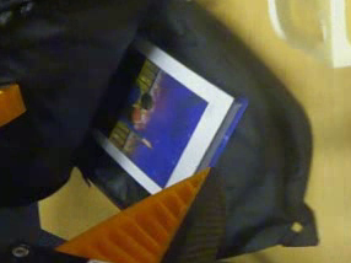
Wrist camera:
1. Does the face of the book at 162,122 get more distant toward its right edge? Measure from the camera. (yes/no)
no
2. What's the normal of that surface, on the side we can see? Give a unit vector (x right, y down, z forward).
[-0.65, 0.02, -0.76]
